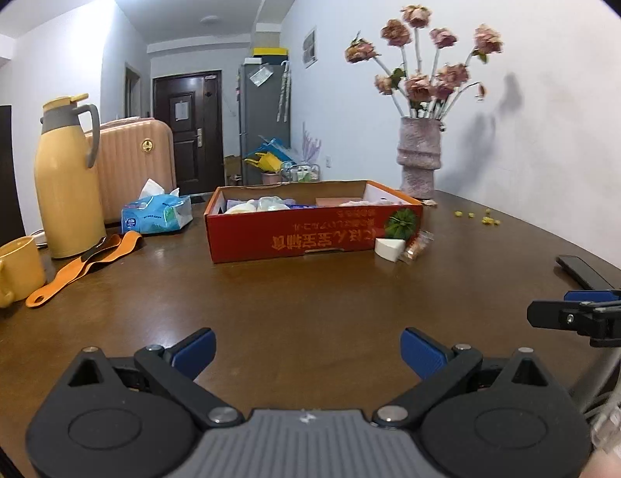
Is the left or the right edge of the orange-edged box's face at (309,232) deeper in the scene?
right
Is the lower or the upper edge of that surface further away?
lower
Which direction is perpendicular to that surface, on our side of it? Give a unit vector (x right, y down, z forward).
x=0.22, y=0.39, z=-0.89
